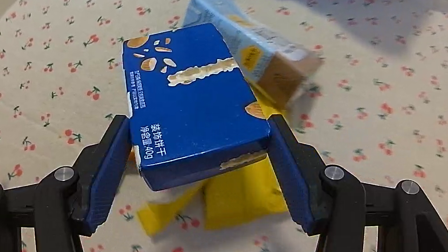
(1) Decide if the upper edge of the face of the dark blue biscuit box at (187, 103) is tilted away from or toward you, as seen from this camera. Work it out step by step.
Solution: Normal (right, down, forward): x=0.01, y=-0.59, z=-0.81
Result: Away from me
